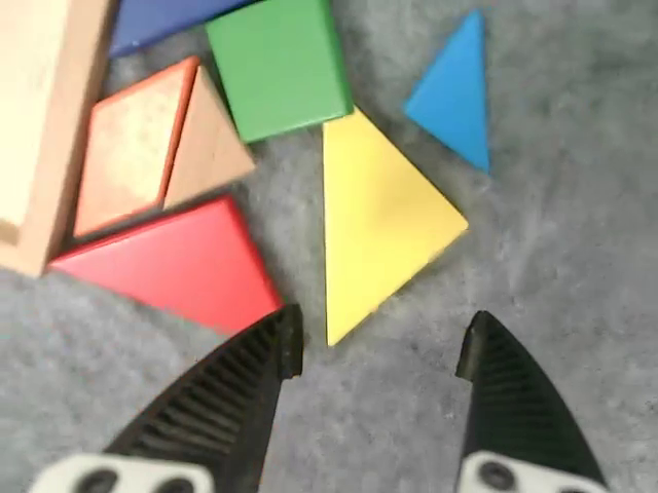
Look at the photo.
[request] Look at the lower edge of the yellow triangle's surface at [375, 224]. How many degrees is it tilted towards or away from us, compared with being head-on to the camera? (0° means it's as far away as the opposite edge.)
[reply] 19° away from us
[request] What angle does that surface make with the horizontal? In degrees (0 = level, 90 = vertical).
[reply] 3°
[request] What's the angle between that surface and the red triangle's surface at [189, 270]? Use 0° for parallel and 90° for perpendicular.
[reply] 3°
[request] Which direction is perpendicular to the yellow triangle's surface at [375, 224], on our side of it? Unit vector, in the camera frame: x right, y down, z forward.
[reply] [-0.05, 0.37, -0.93]
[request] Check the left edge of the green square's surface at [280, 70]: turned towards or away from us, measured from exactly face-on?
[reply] away from us
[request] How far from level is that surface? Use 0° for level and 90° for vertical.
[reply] 9°
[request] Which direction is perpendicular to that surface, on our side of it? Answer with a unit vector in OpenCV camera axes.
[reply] [-0.16, 0.35, -0.92]
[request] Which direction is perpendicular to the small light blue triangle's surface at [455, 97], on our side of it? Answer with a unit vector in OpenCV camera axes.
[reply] [-0.03, 0.38, -0.92]
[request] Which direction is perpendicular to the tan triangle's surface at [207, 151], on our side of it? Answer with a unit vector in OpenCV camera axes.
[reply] [0.04, 0.46, -0.89]
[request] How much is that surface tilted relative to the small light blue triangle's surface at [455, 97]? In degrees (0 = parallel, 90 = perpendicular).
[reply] 6°
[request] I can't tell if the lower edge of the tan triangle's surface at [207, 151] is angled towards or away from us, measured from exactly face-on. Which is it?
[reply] away from us
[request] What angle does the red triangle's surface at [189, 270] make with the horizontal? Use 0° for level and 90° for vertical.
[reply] 0°
